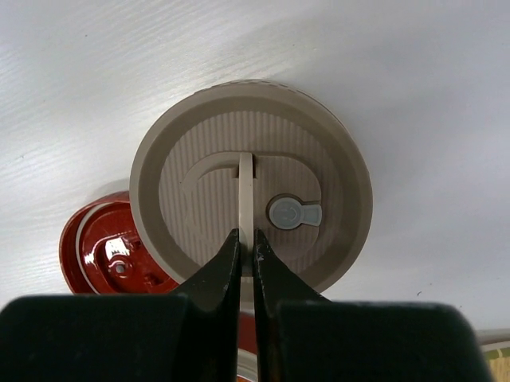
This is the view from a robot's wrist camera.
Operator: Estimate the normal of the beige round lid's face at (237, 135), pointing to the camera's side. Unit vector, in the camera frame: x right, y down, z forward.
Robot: x=-0.08, y=0.21, z=-0.97
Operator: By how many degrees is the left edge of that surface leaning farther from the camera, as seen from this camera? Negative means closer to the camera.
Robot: 8
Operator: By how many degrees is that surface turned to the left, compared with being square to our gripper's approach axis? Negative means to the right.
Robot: 7
